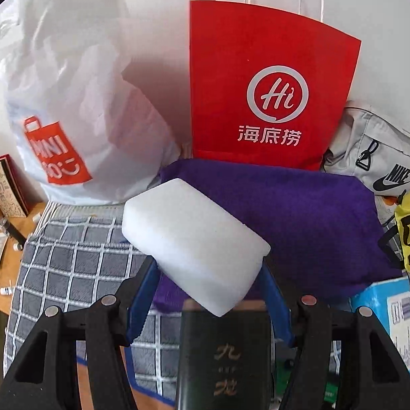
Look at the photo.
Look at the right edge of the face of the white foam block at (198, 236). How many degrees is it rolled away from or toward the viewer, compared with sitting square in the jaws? away by 19°
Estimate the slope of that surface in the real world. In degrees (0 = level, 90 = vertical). 19°
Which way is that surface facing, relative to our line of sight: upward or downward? up
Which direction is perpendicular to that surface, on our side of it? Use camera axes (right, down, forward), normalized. [0.33, -0.66, -0.67]
